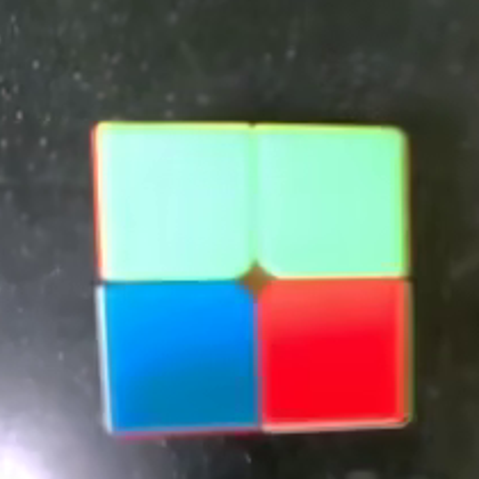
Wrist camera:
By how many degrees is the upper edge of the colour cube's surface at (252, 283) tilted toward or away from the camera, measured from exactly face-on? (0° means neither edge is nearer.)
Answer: 2 degrees away
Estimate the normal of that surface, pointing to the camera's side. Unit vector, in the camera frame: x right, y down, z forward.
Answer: [-0.01, -0.09, -1.00]
